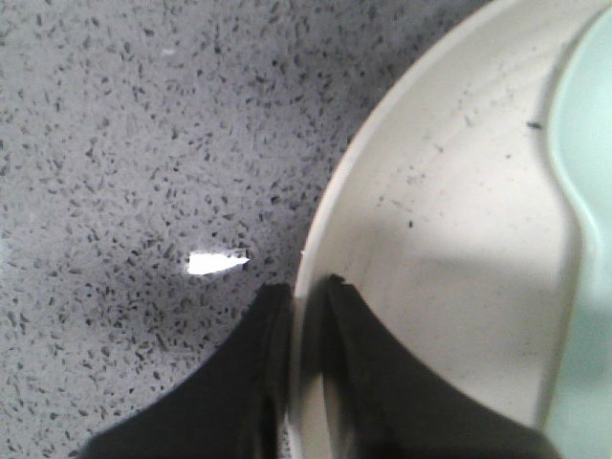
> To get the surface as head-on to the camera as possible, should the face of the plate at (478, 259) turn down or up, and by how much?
turn it 14° up
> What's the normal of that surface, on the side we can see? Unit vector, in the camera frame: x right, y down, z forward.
[-0.07, 0.17, -0.98]
